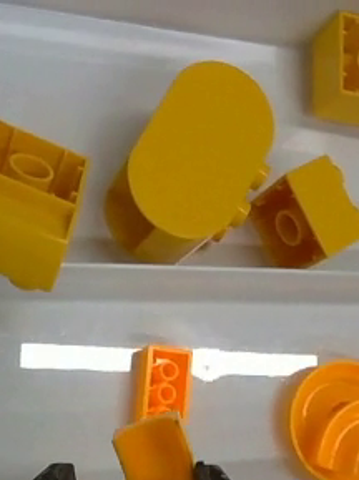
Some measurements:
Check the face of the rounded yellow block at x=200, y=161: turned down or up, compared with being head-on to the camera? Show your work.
Normal (right, down, forward): [0.32, -0.29, -0.90]
Result: Up.

